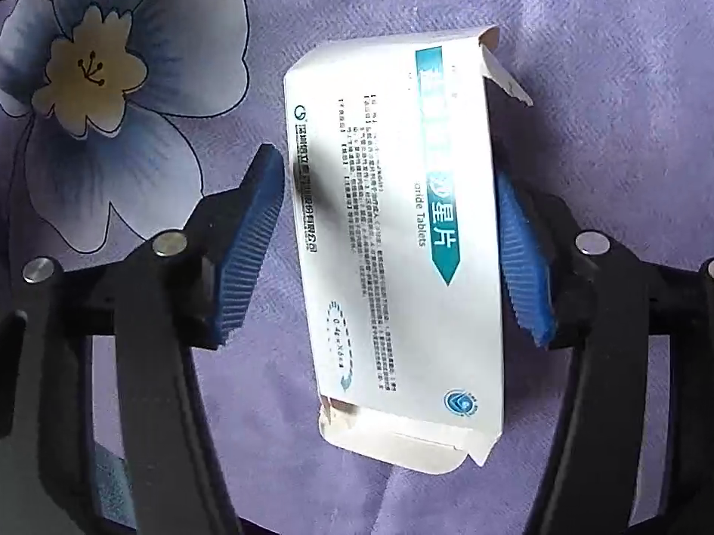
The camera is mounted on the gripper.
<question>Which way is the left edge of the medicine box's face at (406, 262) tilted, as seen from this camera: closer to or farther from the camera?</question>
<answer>Farther.</answer>
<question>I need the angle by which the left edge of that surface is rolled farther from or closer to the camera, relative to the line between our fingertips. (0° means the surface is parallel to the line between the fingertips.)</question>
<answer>30 deg farther.</answer>
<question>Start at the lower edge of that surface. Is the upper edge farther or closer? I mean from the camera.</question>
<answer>Closer.</answer>
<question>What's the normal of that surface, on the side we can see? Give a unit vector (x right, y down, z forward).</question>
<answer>(-0.54, 0.31, -0.78)</answer>
